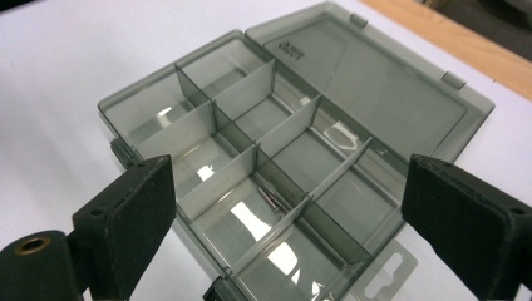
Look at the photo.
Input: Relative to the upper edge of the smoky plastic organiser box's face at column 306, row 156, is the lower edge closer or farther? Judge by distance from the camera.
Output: closer
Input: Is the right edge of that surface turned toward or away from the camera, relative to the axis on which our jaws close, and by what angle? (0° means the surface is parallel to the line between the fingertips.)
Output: away from the camera by 2 degrees
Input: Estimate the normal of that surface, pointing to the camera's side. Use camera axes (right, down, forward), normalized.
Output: (0.04, -0.48, -0.87)
